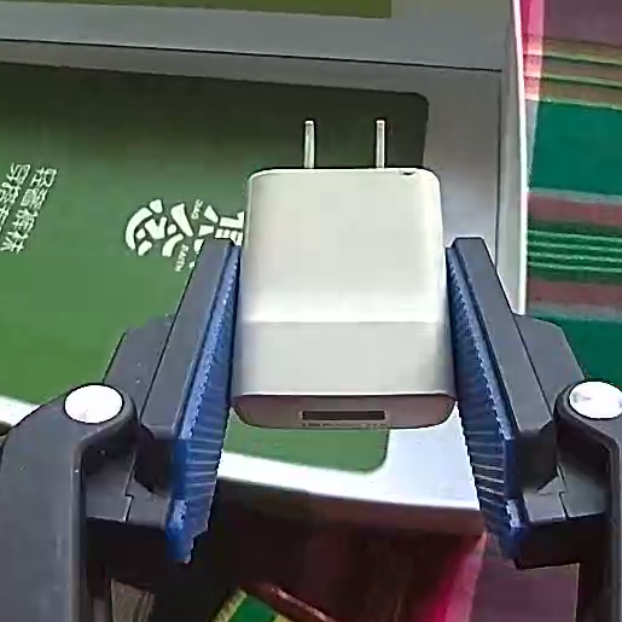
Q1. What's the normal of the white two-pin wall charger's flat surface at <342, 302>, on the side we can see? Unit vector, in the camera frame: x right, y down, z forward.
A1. [-0.07, -0.38, -0.92]

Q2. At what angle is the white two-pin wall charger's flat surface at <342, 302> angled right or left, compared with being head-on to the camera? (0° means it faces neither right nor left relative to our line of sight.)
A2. left by 2 deg

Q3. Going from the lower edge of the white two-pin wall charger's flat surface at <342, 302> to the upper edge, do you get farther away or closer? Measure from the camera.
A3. farther away

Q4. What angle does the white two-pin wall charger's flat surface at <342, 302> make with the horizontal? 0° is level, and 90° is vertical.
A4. 3 deg

